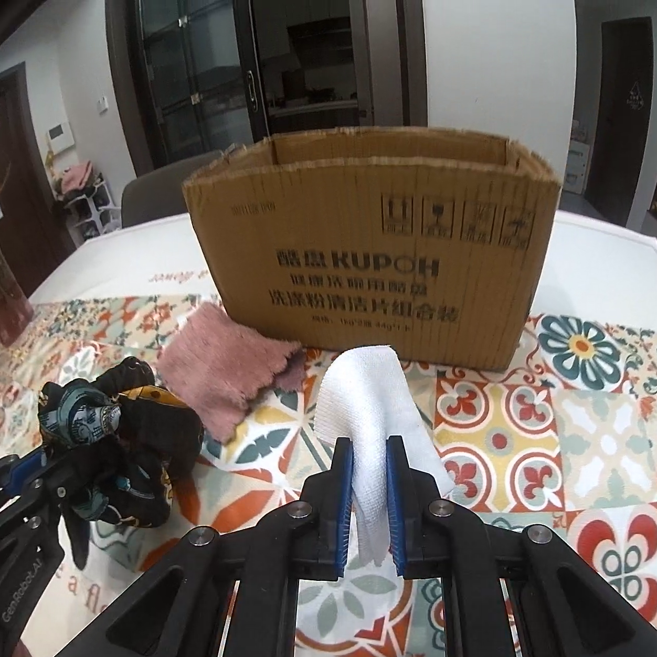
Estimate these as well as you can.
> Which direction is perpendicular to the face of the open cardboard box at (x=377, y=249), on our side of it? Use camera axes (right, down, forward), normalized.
(-0.30, 0.68, -0.67)
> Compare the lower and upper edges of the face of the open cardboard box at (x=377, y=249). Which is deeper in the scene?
lower
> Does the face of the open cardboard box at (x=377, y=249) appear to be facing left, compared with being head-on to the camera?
yes
